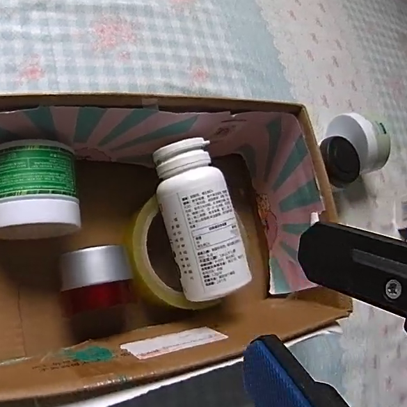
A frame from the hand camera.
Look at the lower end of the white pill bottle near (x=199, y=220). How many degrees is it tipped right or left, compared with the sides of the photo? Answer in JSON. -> {"direction": "right", "degrees": 17}
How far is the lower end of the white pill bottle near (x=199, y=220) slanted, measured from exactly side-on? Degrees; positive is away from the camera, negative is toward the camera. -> -2
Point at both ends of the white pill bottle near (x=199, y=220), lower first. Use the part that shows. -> (x=221, y=299) and (x=174, y=142)
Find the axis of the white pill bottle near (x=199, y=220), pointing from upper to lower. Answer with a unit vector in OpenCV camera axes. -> x=0.30, y=0.95, z=-0.07
